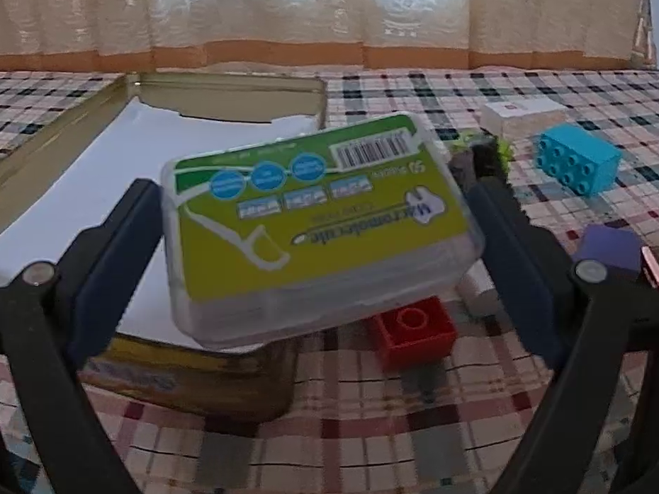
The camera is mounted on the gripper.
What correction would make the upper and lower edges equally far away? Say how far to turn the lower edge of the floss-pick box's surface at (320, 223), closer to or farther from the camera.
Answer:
Turn it farther from the camera by 24°
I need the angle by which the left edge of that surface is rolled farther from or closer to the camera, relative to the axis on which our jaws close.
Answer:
Farther by 3°
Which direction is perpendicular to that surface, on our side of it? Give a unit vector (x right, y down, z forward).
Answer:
(0.00, -0.36, -0.93)
